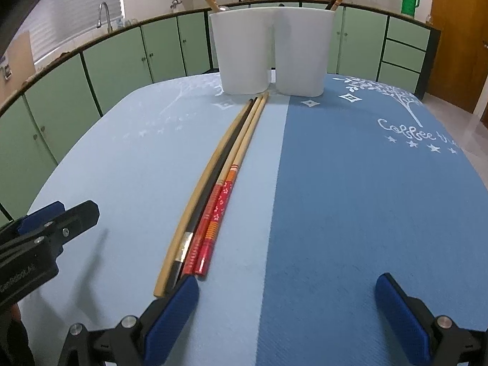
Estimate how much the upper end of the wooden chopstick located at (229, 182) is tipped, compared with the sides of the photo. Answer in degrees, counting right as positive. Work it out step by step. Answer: Ends: upper (268, 92); lower (199, 275)
Result: 21
